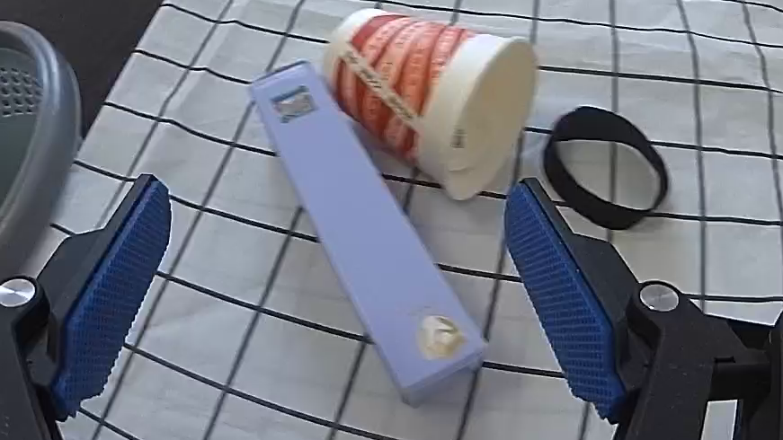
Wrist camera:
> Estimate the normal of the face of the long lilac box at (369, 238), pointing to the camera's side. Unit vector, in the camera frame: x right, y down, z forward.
x=-0.07, y=-0.43, z=-0.90
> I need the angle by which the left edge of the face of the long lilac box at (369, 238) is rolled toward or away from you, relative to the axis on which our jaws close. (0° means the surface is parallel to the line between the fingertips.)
away by 9 degrees
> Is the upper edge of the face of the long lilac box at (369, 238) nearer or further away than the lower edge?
further away
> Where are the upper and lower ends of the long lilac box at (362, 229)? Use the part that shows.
(277, 69) and (451, 384)
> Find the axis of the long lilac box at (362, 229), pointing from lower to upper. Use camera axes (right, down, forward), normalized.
x=-0.46, y=-0.79, z=0.41
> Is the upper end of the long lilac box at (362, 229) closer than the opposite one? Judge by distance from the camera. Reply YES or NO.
NO
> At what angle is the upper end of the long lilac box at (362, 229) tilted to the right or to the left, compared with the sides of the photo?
left by 29 degrees
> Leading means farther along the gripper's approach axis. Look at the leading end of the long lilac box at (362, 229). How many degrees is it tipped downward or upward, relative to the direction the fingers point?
up by 27 degrees
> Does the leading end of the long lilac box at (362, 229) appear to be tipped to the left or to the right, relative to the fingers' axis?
left
